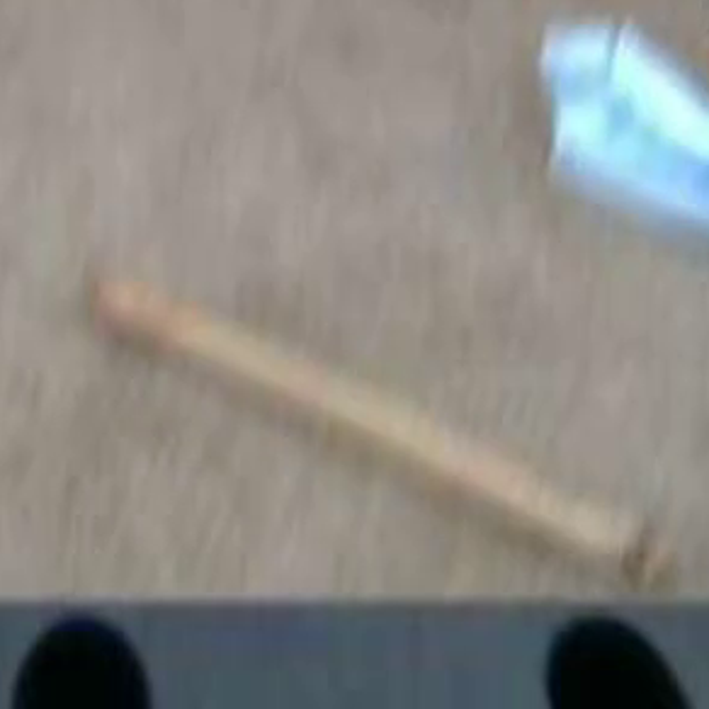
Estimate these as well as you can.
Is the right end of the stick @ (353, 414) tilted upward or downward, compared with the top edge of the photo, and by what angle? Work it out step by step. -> Ends: right (654, 563); left (91, 284)
Result: downward by 26 degrees
